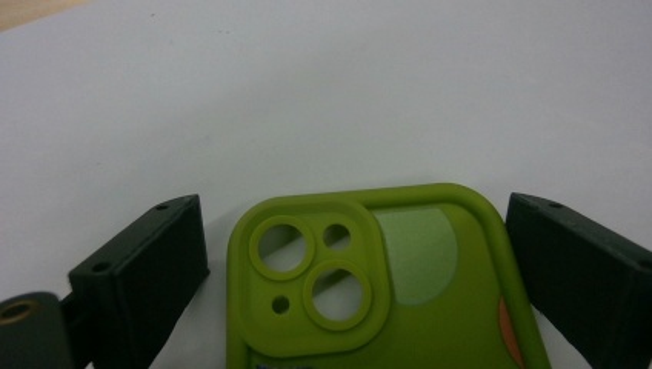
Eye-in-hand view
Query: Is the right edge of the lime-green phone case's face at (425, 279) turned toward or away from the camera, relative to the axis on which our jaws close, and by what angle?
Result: 2° away from the camera
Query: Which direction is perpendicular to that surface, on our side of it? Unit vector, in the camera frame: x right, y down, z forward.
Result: x=0.03, y=-0.39, z=-0.92
